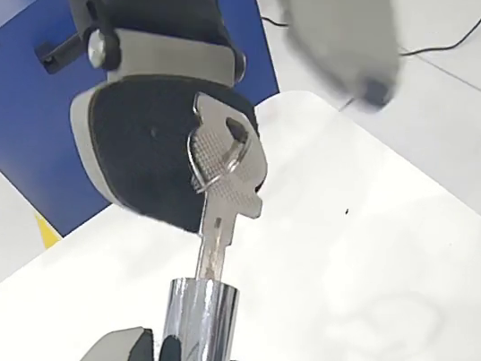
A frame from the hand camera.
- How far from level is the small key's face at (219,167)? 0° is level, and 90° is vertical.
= 40°
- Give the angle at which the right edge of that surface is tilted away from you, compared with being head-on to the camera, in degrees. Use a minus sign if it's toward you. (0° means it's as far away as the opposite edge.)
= 18
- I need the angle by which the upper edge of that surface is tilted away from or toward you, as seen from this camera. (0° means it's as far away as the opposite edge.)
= Away by 31°
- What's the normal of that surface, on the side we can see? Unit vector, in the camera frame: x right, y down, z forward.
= [0.30, -0.48, -0.83]
